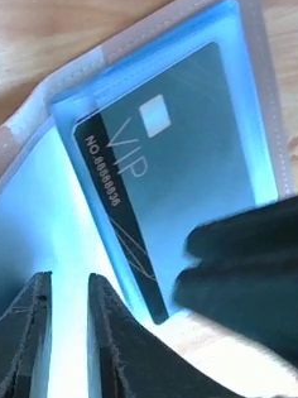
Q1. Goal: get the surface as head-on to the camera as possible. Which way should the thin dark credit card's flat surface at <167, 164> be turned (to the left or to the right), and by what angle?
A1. turn it left by 40 degrees

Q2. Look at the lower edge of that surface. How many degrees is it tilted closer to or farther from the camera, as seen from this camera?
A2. farther by 17 degrees

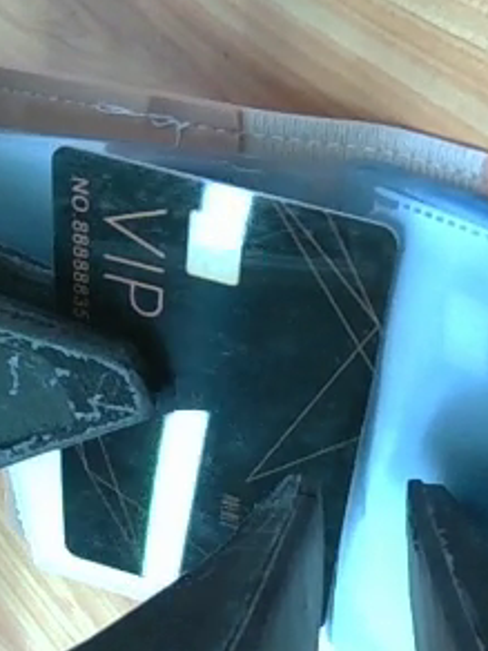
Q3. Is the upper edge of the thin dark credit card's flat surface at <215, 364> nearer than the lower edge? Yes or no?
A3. yes

